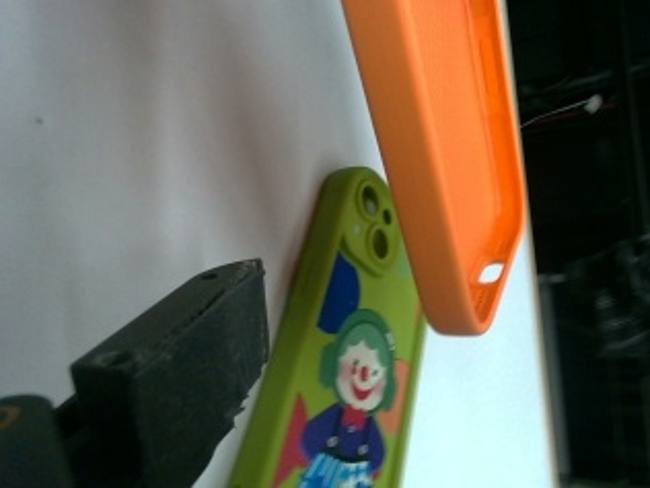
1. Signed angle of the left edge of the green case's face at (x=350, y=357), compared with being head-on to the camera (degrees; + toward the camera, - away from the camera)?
52
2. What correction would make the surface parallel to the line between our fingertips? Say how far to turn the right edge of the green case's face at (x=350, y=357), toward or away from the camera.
Turn it 62° toward the camera.
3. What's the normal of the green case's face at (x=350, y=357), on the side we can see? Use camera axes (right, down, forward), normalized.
x=0.75, y=-0.10, z=-0.66
